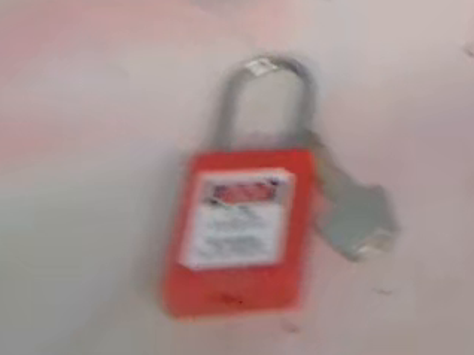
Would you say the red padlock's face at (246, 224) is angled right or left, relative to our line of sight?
Left.

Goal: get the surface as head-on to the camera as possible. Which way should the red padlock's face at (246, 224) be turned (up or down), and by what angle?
Turn it 29° down.

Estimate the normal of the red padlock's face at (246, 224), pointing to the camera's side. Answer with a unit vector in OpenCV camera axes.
[-0.15, -0.51, -0.85]

